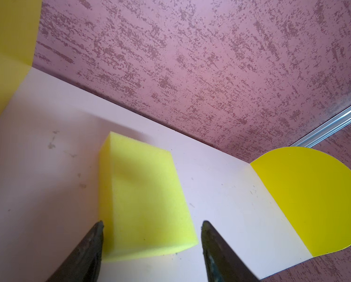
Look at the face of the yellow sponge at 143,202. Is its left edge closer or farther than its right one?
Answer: closer
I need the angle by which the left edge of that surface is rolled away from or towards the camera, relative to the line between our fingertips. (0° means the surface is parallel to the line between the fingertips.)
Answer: towards by 34 degrees
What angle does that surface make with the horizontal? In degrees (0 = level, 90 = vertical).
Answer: 2 degrees
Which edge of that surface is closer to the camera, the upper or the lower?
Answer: lower
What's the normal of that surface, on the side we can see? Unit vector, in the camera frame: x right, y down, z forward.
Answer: (0.63, -0.61, -0.48)
